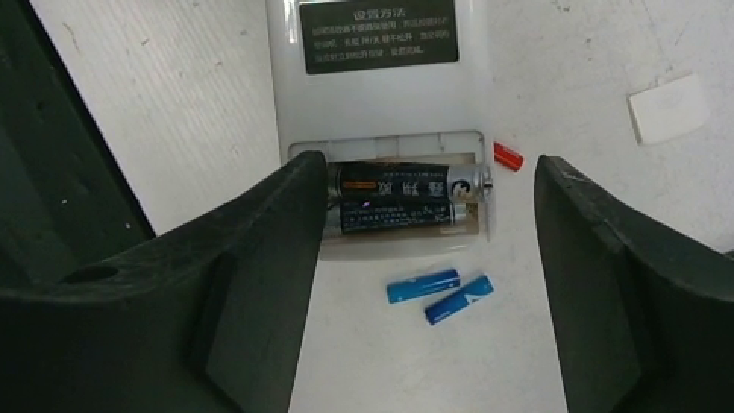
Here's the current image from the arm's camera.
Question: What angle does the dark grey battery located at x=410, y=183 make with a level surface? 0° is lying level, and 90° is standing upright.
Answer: 3 deg

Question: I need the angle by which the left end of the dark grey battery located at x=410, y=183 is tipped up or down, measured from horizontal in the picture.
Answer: Up by 3 deg

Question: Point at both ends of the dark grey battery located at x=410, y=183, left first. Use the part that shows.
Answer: x=329, y=178 and x=492, y=187

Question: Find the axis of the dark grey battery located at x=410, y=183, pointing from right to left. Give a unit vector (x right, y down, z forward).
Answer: [-1.00, -0.06, -0.01]

